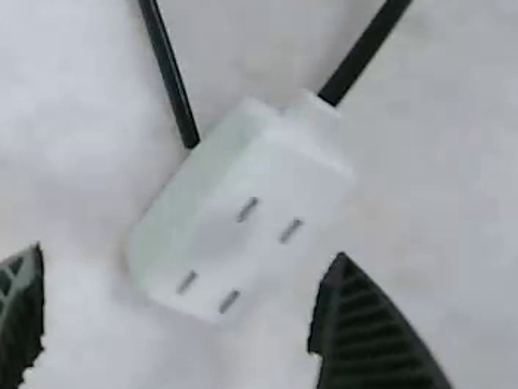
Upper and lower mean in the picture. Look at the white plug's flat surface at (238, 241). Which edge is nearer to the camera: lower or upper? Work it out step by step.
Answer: Normal (right, down, forward): [0.31, 0.46, -0.83]
Result: The upper edge
